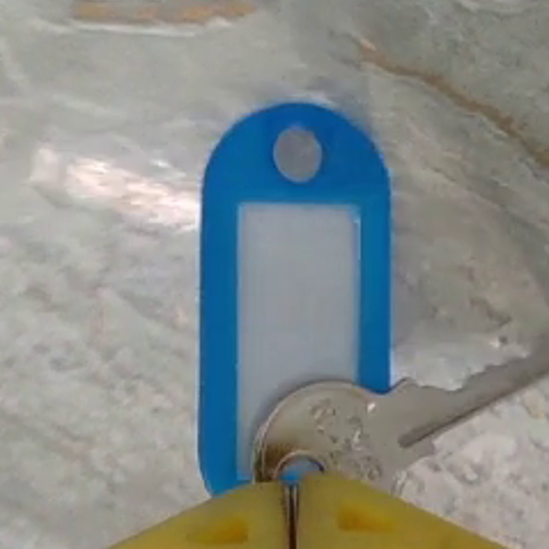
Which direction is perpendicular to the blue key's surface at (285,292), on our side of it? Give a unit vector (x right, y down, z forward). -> (-0.08, 0.34, -0.94)
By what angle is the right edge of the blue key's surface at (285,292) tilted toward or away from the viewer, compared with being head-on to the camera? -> 4 degrees toward
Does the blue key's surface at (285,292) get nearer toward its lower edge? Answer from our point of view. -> no
